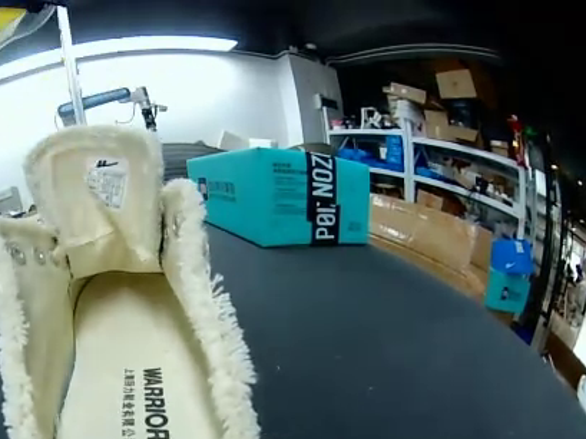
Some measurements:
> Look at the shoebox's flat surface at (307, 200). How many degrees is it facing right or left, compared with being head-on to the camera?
right by 37°
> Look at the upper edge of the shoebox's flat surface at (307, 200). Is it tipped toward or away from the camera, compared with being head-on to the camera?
toward
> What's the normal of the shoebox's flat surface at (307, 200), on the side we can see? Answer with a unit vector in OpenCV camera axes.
(0.56, 0.17, -0.81)
